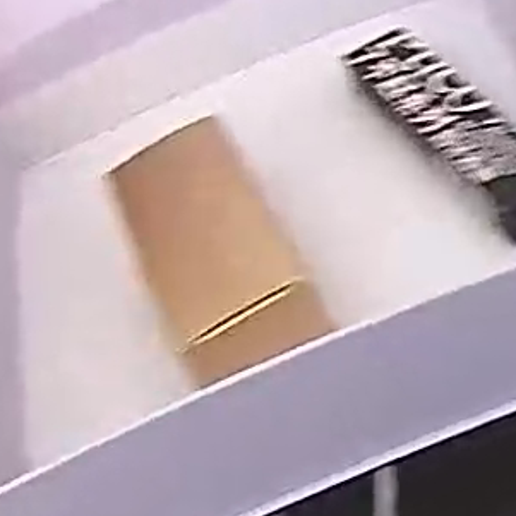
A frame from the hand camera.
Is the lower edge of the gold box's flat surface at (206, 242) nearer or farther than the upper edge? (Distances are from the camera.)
Nearer.
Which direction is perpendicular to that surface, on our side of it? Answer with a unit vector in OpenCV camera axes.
(-0.32, -0.66, -0.68)
